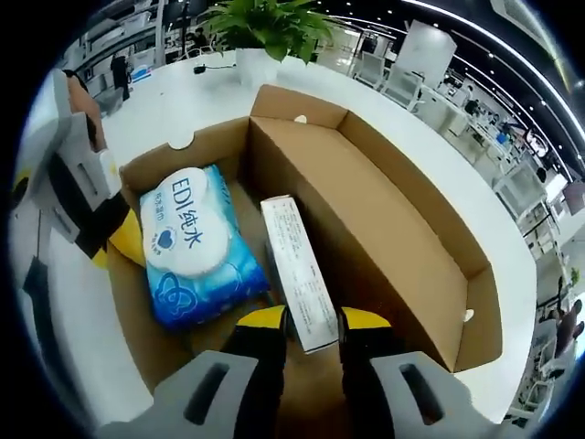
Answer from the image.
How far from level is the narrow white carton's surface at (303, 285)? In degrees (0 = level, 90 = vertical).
3°
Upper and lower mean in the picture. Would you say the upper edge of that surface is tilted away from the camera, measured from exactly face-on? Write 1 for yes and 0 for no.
1
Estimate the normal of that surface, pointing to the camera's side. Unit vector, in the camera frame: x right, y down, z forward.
x=0.08, y=-0.56, z=-0.82
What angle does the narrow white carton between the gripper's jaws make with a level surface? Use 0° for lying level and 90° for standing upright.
0°
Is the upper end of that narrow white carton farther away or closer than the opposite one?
farther away
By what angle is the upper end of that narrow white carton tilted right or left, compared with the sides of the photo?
left by 18°
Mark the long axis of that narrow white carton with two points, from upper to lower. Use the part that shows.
(276, 196) and (325, 347)
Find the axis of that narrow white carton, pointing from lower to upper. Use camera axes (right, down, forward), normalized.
x=-0.27, y=-0.82, z=0.51
